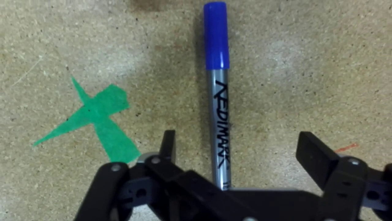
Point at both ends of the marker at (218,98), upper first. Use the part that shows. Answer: (215,1) and (220,190)
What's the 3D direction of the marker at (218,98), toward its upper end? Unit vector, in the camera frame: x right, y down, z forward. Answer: (-0.05, -0.98, -0.19)
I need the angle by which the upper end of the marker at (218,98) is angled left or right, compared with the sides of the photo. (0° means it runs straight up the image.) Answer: 2 degrees left.
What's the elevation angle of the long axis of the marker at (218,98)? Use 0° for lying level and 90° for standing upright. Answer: 2 degrees.
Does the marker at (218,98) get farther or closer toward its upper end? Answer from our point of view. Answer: Closer.
